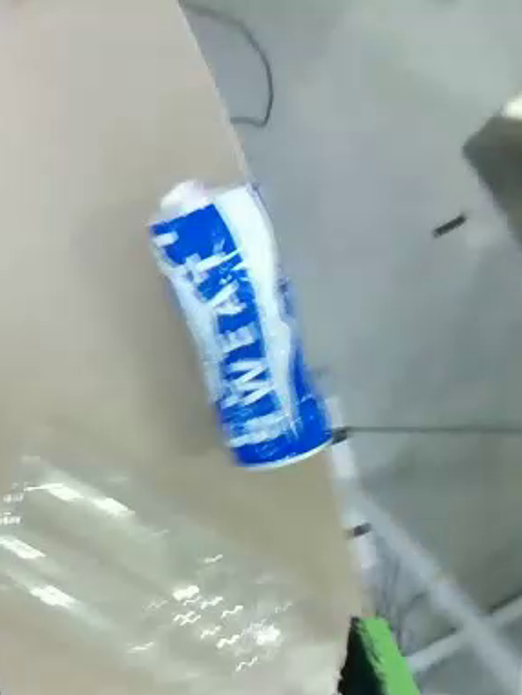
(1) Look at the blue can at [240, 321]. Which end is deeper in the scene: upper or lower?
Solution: lower
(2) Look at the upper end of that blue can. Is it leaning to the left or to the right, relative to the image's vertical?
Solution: left
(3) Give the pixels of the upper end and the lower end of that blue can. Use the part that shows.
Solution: [190, 181] and [287, 463]
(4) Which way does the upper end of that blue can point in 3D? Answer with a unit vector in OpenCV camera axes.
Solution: [-0.30, -0.91, -0.30]
